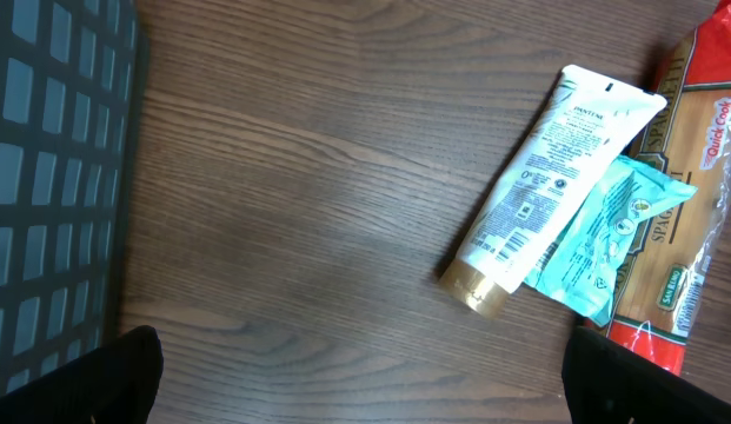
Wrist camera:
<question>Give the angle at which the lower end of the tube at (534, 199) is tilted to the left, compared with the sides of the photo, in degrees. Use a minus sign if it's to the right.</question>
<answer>35</answer>
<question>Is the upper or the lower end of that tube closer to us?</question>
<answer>lower</answer>
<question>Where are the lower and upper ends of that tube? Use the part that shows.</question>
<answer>(462, 302) and (618, 78)</answer>
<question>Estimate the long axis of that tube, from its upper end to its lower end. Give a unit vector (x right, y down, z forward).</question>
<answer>x=-0.60, y=0.79, z=-0.13</answer>
